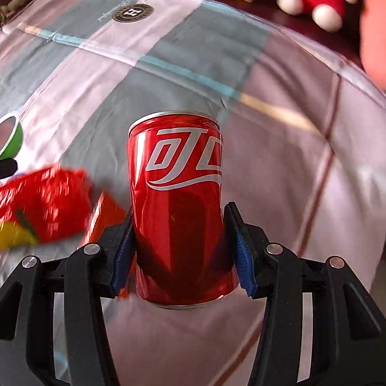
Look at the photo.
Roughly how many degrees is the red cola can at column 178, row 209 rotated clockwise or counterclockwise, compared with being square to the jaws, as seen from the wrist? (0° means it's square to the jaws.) counterclockwise by 6 deg
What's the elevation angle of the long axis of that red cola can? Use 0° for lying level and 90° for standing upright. 9 deg
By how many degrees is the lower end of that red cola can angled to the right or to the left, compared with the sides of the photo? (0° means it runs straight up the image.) to the right by 5 deg
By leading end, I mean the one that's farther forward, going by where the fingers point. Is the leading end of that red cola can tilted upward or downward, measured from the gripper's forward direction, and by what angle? upward by 62 deg
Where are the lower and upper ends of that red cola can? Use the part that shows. column 187, row 306 and column 171, row 111
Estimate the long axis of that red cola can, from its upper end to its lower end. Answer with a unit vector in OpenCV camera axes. x=0.09, y=0.99, z=-0.06
